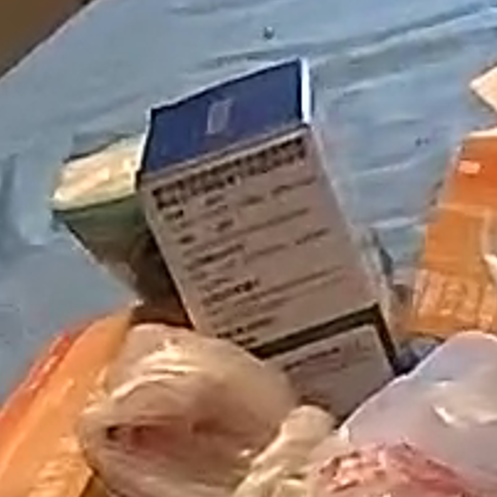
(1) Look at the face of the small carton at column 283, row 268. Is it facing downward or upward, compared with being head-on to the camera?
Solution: Down
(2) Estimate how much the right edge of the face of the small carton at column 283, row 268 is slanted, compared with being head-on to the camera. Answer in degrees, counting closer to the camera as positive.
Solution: 3
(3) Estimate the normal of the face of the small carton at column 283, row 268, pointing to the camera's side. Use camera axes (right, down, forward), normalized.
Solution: x=-0.07, y=0.41, z=-0.91
